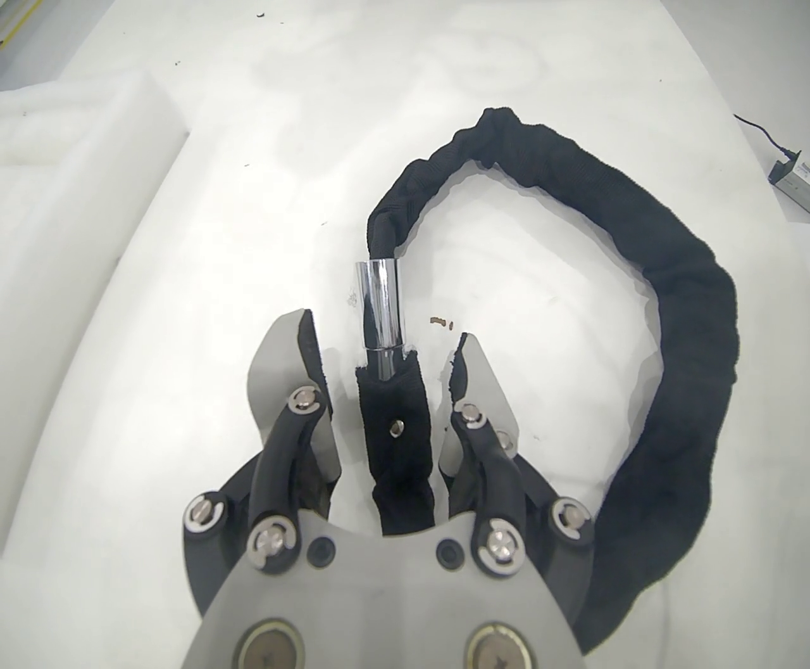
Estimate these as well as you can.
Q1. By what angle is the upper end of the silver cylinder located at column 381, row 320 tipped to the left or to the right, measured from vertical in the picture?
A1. left by 5°

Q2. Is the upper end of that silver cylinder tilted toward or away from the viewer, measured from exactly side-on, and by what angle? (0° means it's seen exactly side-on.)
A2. toward by 2°

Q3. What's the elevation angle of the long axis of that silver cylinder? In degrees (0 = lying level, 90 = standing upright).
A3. 24°

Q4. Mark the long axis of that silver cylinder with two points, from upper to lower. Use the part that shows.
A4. column 376, row 259 and column 385, row 380

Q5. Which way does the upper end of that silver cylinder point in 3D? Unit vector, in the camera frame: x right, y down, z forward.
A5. (-0.07, -0.99, -0.08)

